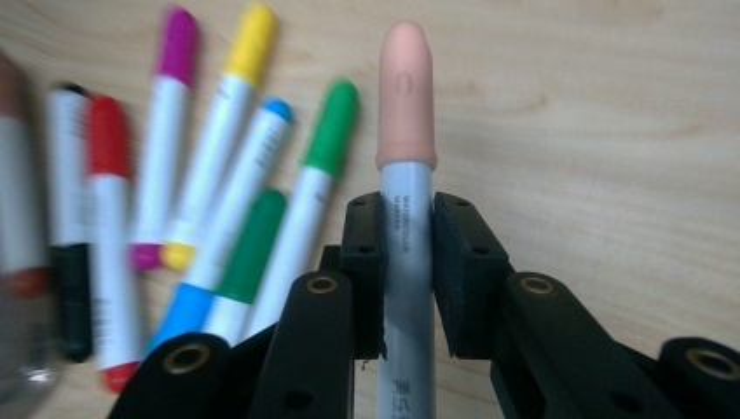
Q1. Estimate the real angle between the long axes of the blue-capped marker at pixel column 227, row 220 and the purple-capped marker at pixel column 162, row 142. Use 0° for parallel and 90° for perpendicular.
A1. 19 deg.

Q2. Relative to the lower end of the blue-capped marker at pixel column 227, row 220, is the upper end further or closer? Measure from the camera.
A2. Further.

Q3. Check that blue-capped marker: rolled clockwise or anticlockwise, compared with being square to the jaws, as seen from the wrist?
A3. Clockwise.

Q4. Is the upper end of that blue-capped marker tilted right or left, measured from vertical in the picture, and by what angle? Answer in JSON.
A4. {"direction": "right", "degrees": 24}

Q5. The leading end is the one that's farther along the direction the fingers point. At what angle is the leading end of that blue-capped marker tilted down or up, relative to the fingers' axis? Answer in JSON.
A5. {"direction": "up", "degrees": 54}

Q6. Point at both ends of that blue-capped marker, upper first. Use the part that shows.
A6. column 281, row 101 and column 168, row 353

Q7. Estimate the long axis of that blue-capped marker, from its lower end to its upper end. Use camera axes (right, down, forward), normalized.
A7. (0.30, -0.91, 0.30)

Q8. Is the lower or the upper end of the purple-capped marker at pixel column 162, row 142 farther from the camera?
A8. Upper.

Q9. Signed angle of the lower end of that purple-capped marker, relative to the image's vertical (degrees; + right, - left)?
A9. -9

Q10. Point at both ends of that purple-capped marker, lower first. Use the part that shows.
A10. column 141, row 269 and column 184, row 9

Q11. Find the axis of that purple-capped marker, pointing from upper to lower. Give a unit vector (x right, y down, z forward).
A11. (0.02, 0.95, -0.30)

